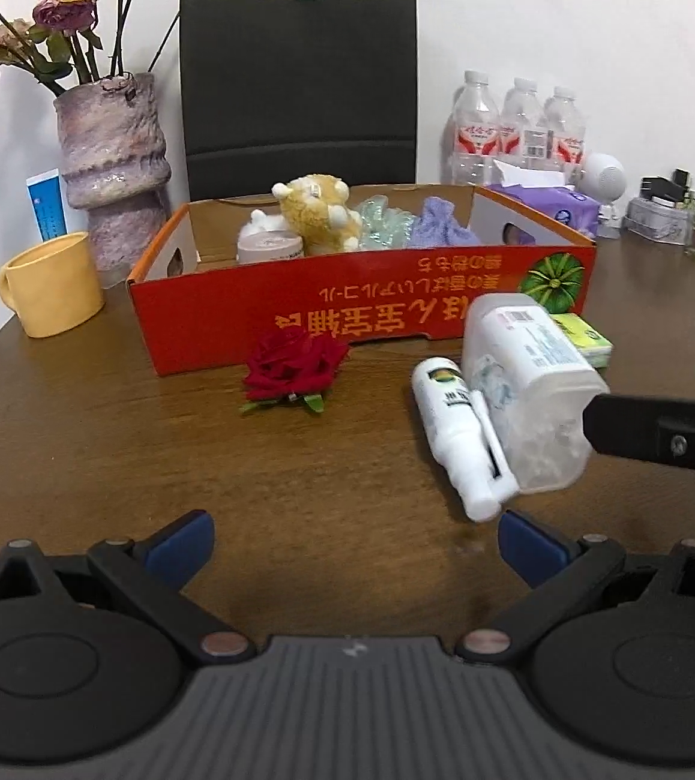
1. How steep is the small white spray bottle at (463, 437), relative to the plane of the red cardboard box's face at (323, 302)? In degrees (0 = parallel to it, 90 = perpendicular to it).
86 degrees
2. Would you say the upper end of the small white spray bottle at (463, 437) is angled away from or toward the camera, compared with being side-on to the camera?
Away
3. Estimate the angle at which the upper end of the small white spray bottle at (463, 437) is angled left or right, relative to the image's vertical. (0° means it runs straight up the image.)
23 degrees left
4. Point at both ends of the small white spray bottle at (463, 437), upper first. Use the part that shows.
(429, 358) and (496, 517)
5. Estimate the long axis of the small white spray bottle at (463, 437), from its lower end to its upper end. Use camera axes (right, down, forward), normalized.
[-0.15, -0.66, 0.73]
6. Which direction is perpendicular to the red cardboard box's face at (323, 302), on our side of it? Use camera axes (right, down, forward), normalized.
[0.18, 0.62, -0.76]
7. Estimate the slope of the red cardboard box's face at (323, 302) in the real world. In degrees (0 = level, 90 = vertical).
86 degrees
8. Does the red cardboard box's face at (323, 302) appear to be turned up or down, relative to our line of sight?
Down
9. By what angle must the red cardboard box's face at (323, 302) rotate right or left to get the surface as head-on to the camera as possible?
Turn it 9 degrees left
